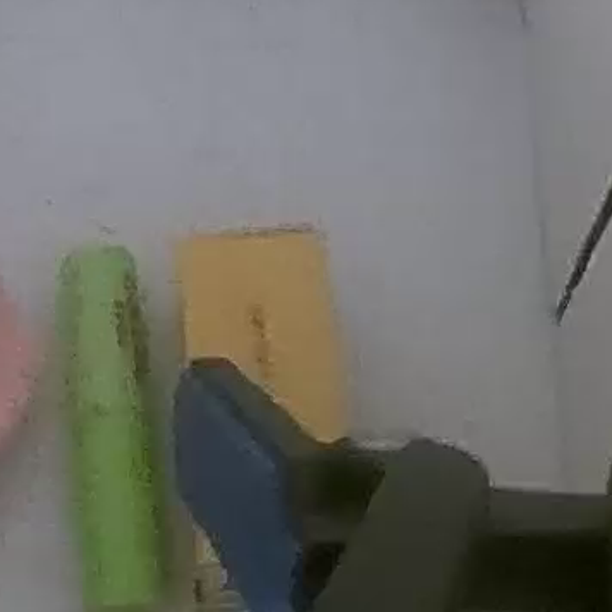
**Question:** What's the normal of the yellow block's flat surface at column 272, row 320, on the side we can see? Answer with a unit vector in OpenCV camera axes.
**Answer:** x=0.03, y=-0.44, z=-0.90

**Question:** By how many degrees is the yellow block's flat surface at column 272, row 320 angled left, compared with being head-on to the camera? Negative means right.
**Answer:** -1

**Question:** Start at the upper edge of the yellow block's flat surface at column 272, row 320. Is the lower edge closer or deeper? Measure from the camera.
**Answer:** Closer

